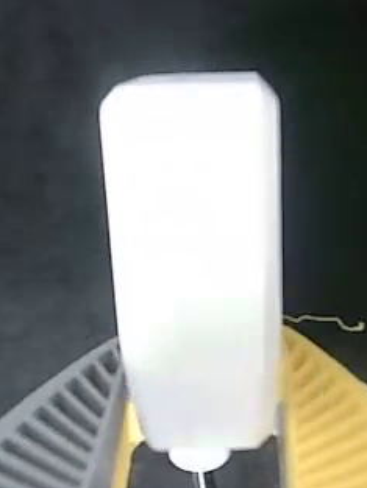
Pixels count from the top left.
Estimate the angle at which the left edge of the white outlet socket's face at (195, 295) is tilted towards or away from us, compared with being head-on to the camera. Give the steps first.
Normal (right, down, forward): x=-0.07, y=0.31, z=-0.95
Result: 3 deg away from us
